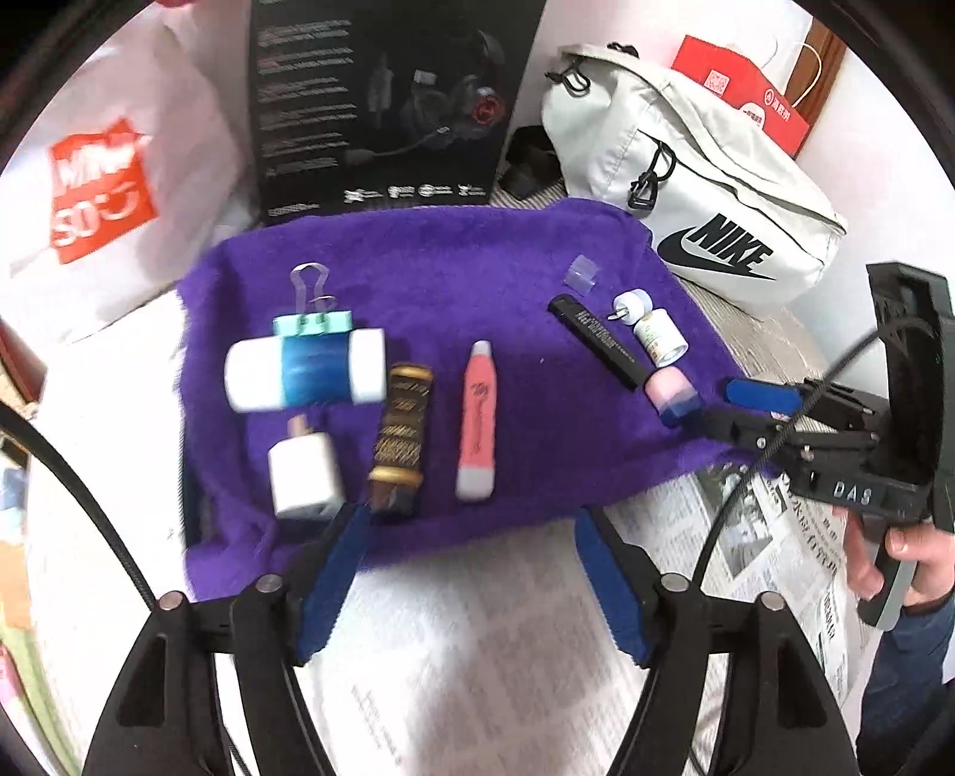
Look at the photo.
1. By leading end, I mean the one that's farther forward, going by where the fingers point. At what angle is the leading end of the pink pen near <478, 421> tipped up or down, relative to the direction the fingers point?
45° up.
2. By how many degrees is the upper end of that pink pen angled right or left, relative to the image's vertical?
2° right.
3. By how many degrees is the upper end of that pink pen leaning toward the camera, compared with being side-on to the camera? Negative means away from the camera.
-30
